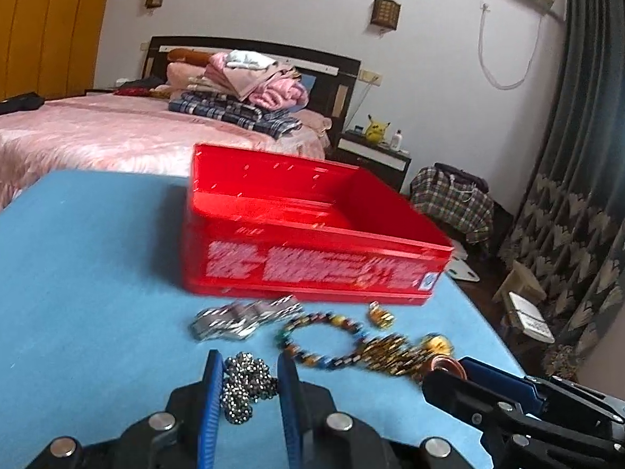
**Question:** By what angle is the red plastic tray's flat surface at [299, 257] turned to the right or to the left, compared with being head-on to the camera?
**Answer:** 18 degrees right

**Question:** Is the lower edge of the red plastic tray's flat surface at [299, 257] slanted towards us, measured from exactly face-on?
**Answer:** no

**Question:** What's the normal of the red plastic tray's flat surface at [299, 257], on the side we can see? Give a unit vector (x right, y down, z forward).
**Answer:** (0.30, 0.46, -0.83)

